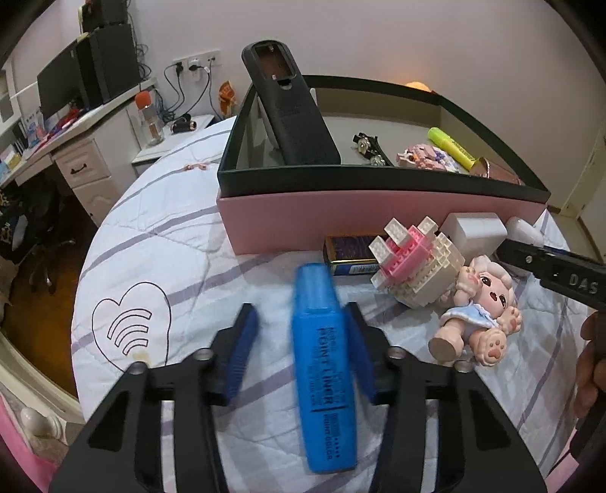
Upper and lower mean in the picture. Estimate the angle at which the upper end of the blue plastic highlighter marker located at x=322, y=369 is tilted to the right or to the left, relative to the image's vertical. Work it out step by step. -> Ends: upper x=308, y=264; lower x=334, y=471
Result: left by 7°
